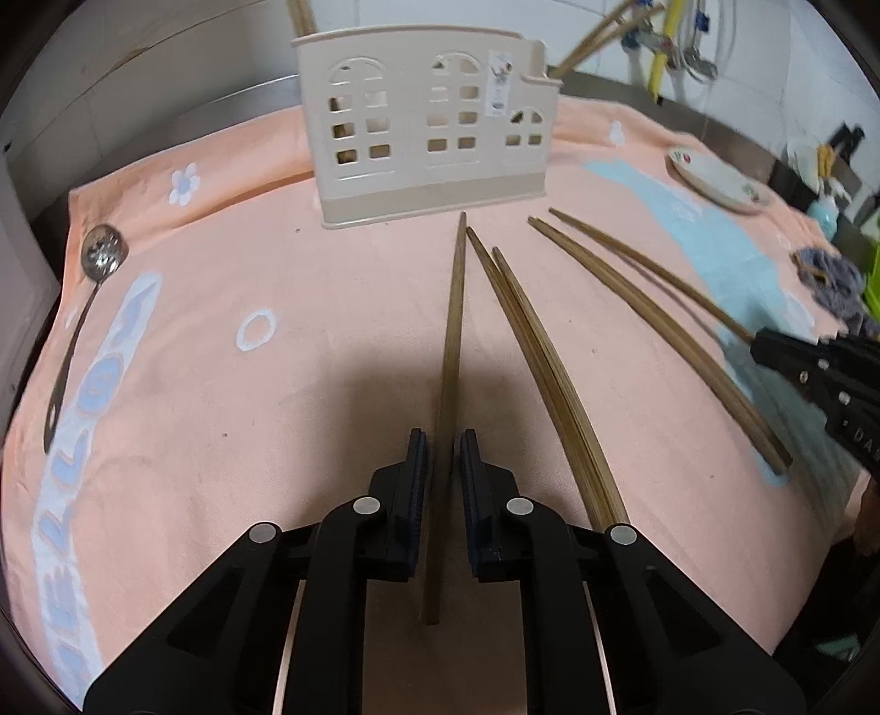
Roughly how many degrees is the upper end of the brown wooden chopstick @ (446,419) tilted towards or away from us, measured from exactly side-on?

away from us by 41 deg

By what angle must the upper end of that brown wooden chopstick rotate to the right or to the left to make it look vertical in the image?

turn it to the left by 5 deg

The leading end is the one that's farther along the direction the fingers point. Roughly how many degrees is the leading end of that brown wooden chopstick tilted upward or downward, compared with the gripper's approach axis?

upward by 37 deg

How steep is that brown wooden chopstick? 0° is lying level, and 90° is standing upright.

0 deg

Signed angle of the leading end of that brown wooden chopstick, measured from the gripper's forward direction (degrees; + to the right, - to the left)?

6

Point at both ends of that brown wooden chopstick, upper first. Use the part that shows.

(462,211) and (429,624)

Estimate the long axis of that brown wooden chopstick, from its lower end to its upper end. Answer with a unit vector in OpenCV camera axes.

[0.08, -0.79, 0.61]

